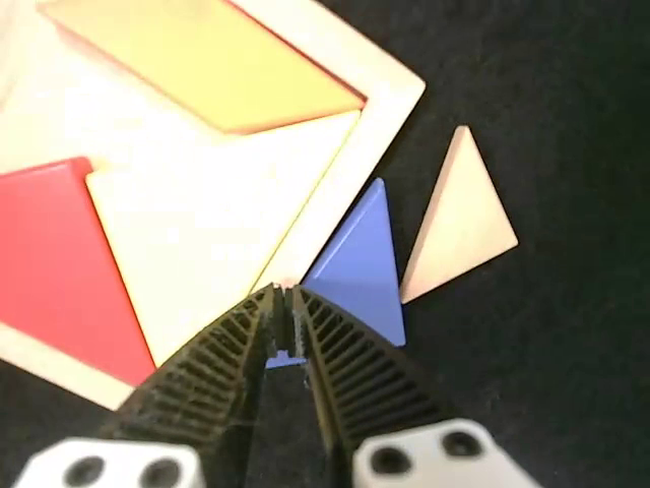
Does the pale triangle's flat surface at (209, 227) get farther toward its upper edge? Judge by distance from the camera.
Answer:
No
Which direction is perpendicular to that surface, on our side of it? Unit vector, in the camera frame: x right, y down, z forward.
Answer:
x=0.03, y=0.29, z=-0.96
